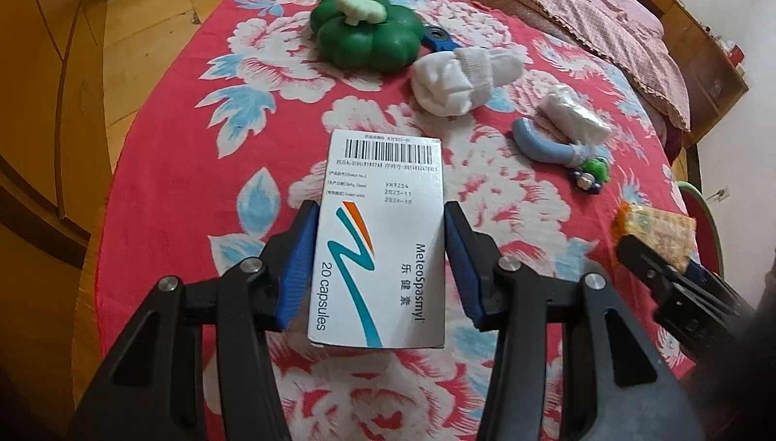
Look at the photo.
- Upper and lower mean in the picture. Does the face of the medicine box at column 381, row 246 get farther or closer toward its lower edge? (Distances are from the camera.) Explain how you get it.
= Normal (right, down, forward): [0.13, -0.26, -0.96]
Result: closer
